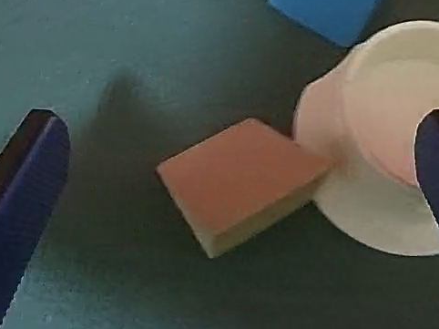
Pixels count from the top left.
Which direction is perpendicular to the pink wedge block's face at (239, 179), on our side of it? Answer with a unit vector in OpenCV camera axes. (-0.15, -0.63, -0.76)
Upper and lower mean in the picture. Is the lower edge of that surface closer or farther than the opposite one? Closer
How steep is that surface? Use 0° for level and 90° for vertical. 22°
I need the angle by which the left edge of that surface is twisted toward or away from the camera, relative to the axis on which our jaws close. Away by 8°
